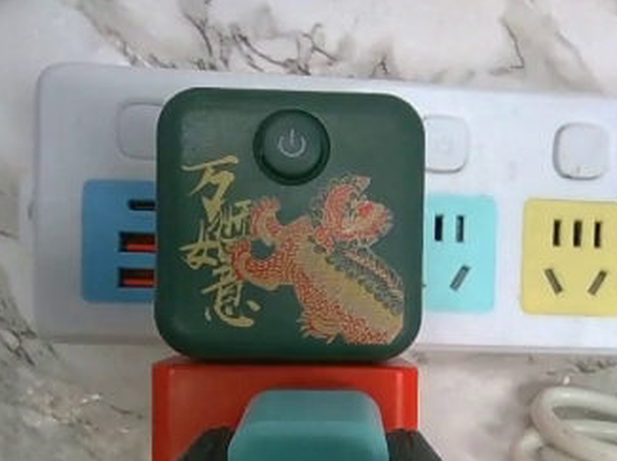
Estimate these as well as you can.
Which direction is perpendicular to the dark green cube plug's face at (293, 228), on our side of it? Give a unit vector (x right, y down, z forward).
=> [0.03, -0.15, -0.99]
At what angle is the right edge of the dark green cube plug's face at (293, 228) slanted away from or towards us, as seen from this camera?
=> 0°
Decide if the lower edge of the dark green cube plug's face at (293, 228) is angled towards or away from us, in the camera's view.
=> towards
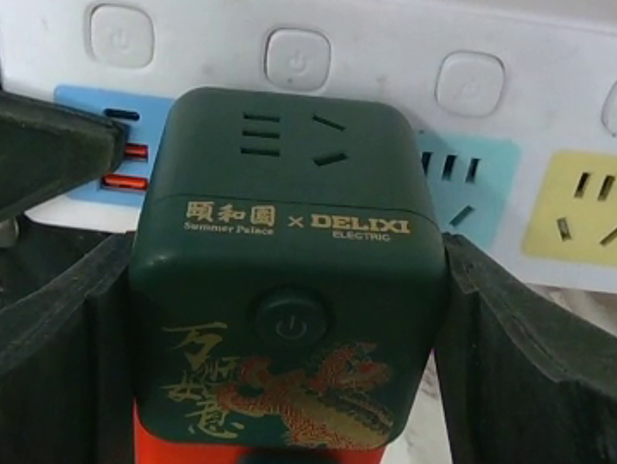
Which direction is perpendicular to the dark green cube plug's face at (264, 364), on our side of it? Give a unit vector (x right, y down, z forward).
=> [0.03, 0.60, -0.80]
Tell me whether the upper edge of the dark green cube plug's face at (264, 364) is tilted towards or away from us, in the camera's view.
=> towards
